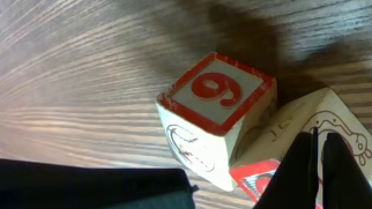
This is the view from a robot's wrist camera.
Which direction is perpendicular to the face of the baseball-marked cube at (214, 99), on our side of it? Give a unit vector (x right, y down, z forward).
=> [-0.19, -0.64, -0.75]
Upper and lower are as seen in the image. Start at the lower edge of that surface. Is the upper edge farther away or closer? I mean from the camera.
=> farther away
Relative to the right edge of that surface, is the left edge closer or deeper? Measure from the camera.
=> deeper
